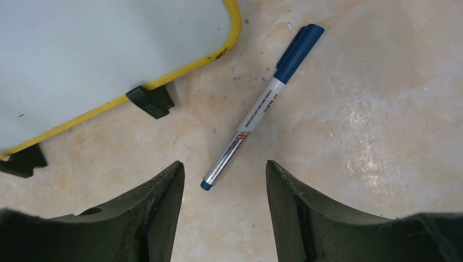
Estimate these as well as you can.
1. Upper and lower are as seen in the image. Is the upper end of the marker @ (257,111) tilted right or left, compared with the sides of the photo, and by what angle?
right by 34°
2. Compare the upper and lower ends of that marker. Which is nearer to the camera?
the upper end
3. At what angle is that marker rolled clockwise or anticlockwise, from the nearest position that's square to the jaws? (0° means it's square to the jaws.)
clockwise by 34°
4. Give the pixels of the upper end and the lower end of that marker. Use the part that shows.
(316,24) and (203,189)
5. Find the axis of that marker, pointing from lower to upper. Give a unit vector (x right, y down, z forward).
(0.52, -0.79, -0.31)
